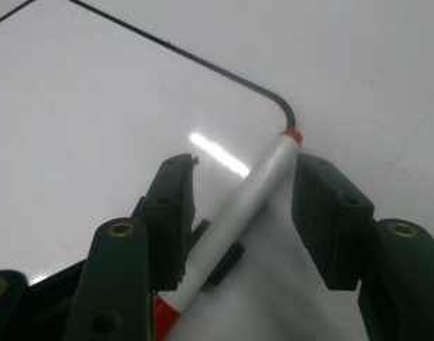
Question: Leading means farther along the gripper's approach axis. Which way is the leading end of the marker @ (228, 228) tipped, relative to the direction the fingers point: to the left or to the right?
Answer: To the right

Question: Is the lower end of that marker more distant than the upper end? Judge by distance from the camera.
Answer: Nope

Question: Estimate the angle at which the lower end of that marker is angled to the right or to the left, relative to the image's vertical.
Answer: To the left by 35°

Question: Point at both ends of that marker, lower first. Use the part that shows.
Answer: (151, 335) and (297, 130)

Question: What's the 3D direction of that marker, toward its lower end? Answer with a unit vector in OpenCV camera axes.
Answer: (-0.58, 0.73, -0.37)

